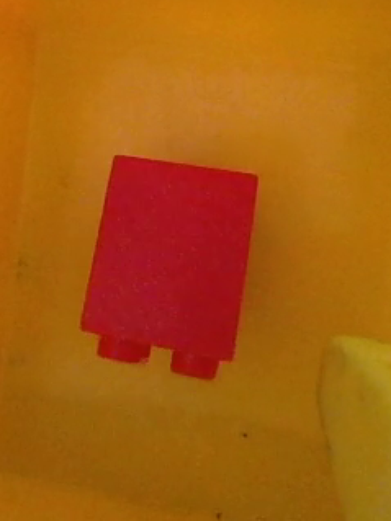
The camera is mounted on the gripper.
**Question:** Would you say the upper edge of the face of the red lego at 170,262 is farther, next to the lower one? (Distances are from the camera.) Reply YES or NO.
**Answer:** NO

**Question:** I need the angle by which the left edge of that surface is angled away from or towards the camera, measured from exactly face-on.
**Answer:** Away from the camera by 5 deg

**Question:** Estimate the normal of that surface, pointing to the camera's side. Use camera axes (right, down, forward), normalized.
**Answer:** x=-0.05, y=0.15, z=-0.99

